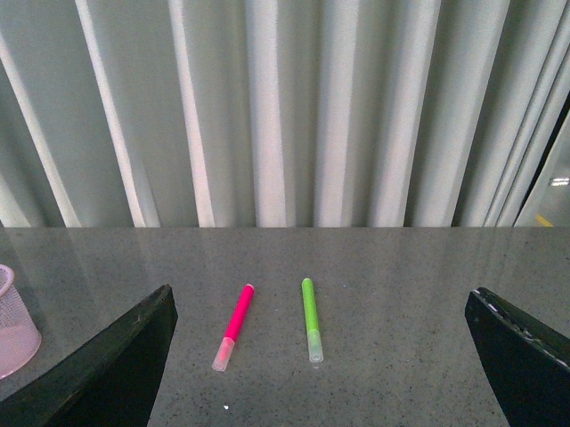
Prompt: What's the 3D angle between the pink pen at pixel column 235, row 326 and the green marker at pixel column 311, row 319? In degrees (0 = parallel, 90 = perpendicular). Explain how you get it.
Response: Ends: upper column 251, row 284; lower column 217, row 370
Axis, lower to upper (right, down, forward): [0.18, -0.51, 0.84]
Other ends: upper column 306, row 278; lower column 316, row 362
Other axis, lower to upper: [-0.03, -0.51, 0.86]
Result: 12 degrees.

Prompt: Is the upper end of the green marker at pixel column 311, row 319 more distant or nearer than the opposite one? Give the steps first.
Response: Ends: upper column 306, row 278; lower column 316, row 362
Axis, lower to upper (right, down, forward): [-0.03, -0.51, 0.86]
Result: More distant.

